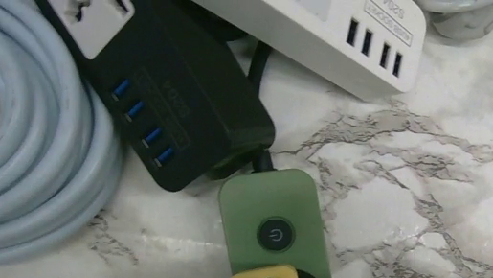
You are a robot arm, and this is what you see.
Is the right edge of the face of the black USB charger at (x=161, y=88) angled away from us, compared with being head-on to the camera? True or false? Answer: false
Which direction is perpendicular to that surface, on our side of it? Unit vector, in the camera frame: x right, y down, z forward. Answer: x=-0.54, y=0.09, z=-0.84
